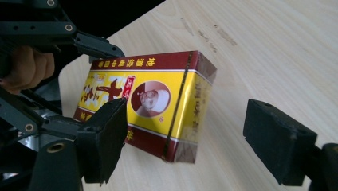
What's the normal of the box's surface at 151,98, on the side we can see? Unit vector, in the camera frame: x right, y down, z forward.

(-0.59, -0.27, -0.76)

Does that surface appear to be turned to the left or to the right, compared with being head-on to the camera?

Left

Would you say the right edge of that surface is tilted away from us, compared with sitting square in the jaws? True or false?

False

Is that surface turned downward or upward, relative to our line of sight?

Up

